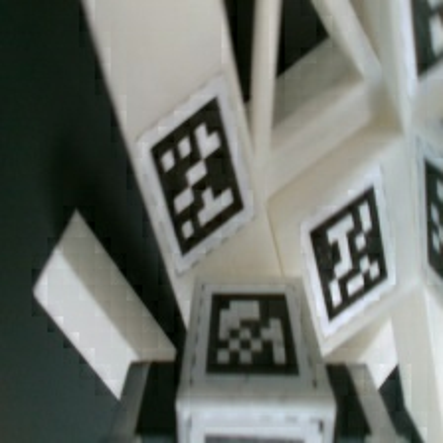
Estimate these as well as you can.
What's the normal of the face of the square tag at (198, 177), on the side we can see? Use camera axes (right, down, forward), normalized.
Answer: [0.09, 0.39, -0.92]
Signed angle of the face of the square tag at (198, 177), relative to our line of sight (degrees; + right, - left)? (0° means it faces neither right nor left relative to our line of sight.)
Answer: 1
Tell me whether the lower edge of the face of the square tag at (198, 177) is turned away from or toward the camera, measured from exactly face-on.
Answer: Away.
